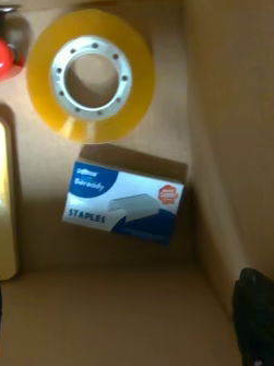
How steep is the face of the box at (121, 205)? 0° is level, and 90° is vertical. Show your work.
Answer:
Normal (right, down, forward): (0.07, 0.33, -0.94)
Up: (0.12, 0.20, -0.97)
Result: 8 deg
